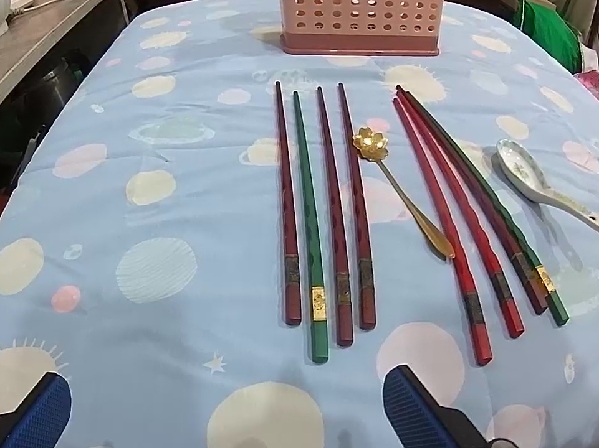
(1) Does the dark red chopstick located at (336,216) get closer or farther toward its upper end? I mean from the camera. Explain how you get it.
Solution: Ends: upper (318,87); lower (345,346)
Axis, lower to upper (right, down, forward): [-0.01, -0.75, 0.67]
Result: Farther
